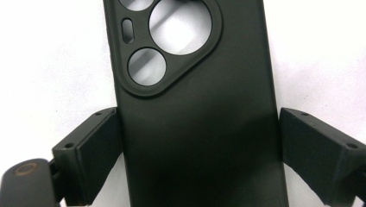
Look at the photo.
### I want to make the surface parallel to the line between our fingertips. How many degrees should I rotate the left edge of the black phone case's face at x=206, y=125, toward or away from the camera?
0 degrees.

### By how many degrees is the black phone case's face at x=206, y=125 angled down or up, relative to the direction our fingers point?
17 degrees up.

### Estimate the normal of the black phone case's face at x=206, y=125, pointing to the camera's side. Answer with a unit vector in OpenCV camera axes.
(0.00, 0.03, -1.00)

